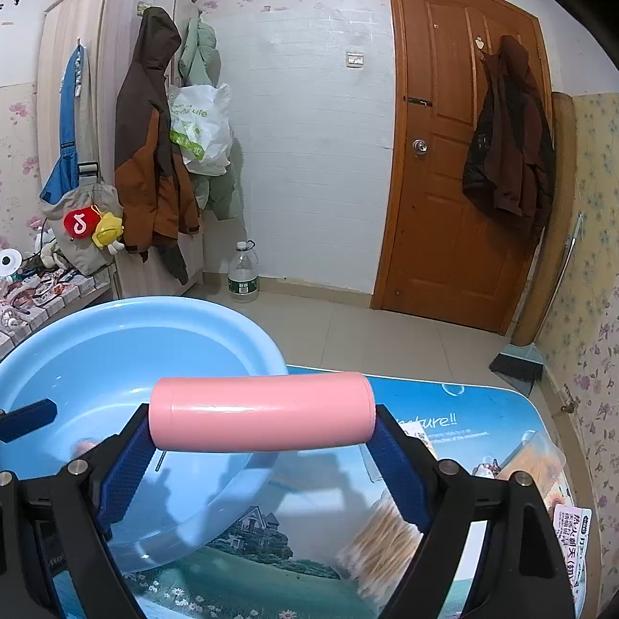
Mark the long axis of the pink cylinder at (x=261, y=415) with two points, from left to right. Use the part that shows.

(x=148, y=414) and (x=374, y=407)

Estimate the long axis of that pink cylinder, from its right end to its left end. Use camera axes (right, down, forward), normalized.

(-0.98, 0.02, -0.17)

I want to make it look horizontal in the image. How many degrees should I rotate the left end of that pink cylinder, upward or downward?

turn it up by 2 degrees

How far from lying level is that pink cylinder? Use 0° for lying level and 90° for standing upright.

2 degrees

